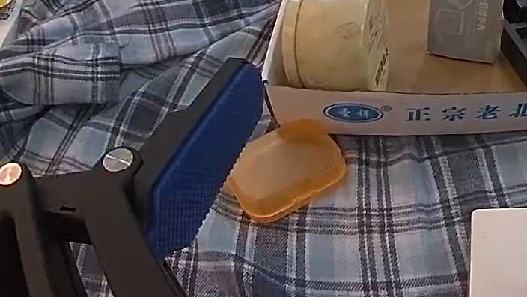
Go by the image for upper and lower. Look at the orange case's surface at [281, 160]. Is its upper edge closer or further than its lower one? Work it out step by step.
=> Normal (right, down, forward): [-0.15, -0.59, -0.80]
Result: Further.
